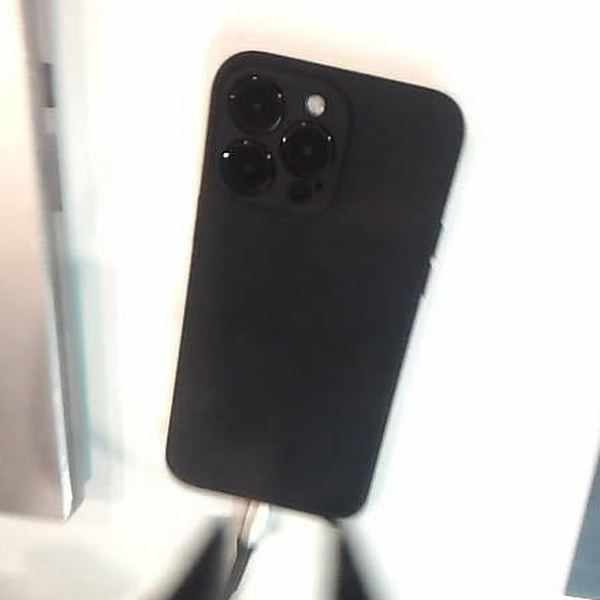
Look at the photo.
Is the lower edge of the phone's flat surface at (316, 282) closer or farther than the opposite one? farther
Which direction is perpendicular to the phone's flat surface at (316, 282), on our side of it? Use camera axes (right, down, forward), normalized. x=-0.15, y=0.35, z=-0.92
